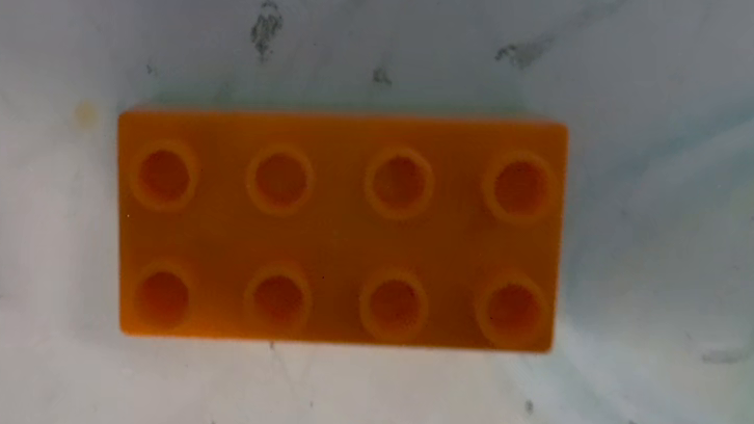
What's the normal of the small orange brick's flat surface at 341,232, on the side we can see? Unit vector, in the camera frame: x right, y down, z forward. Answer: x=0.10, y=0.28, z=-0.96
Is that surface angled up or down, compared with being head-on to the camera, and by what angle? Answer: 18° down
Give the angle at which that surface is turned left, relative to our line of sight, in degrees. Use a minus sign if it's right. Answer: -3
